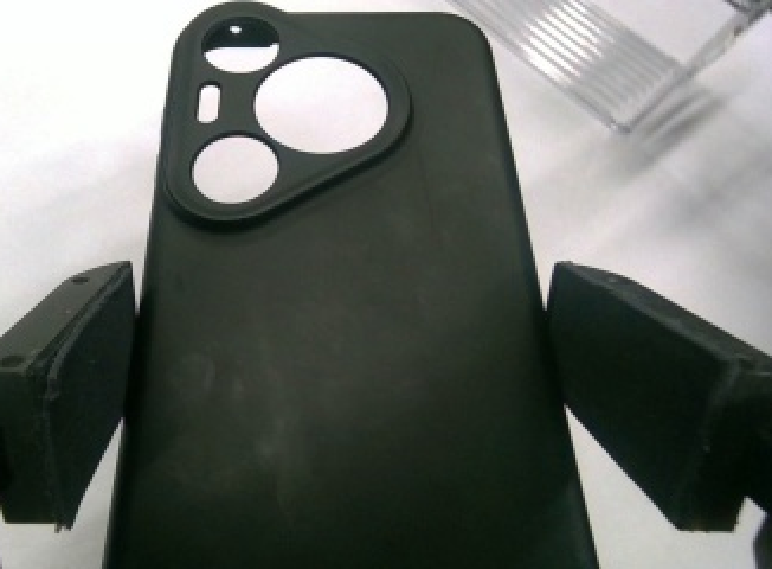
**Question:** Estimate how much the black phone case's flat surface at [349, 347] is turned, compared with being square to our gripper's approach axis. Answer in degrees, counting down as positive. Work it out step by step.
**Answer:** Normal (right, down, forward): (0.13, -0.34, -0.93)
Fingers: (-0.18, -0.30, 0.94)
Result: -38

